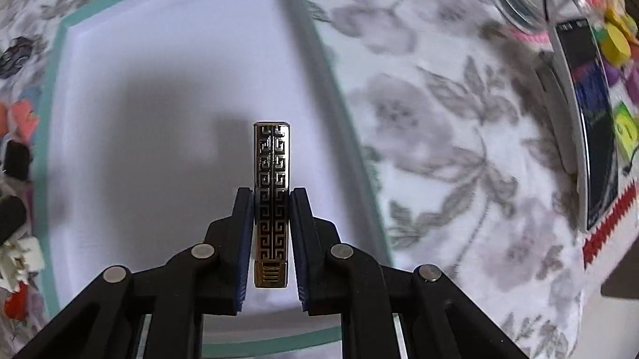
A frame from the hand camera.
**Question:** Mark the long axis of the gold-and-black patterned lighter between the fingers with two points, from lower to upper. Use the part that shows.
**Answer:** 271,287 and 271,122

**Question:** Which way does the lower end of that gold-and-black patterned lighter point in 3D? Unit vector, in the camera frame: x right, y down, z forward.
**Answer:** x=-0.01, y=0.99, z=0.16

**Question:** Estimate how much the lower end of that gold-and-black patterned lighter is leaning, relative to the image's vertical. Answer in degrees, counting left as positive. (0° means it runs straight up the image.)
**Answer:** 0

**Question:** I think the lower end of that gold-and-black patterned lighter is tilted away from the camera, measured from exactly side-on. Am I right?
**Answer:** yes

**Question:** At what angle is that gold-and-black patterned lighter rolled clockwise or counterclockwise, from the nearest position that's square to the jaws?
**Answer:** 0 degrees

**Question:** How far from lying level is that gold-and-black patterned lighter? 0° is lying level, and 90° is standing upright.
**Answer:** 19 degrees

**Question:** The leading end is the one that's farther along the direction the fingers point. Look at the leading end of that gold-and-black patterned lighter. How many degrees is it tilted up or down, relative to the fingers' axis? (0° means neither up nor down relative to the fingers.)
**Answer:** up by 72 degrees

